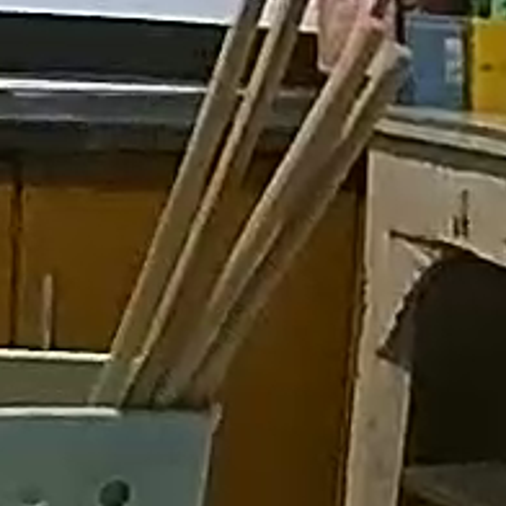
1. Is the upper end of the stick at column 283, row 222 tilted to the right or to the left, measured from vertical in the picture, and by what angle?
30 degrees right
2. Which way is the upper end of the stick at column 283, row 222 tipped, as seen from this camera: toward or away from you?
Toward
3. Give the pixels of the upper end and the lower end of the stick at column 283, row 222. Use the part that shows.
column 386, row 37 and column 174, row 405
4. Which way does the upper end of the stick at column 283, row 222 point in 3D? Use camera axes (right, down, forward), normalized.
x=0.50, y=-0.81, z=-0.30
